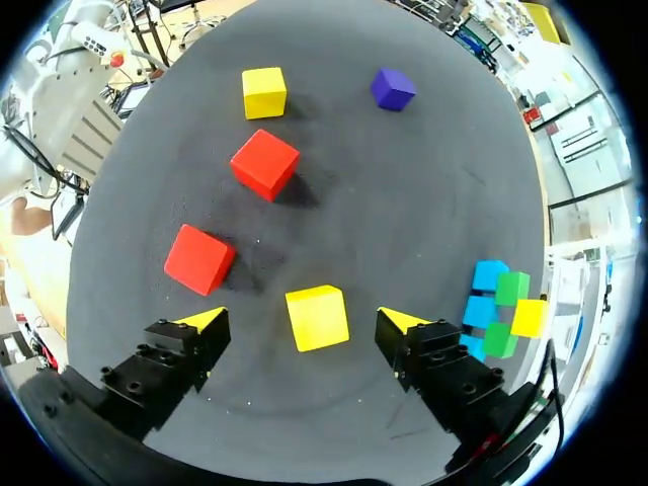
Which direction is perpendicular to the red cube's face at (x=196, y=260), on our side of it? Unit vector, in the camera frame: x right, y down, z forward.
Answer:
(0.24, -0.09, -0.97)
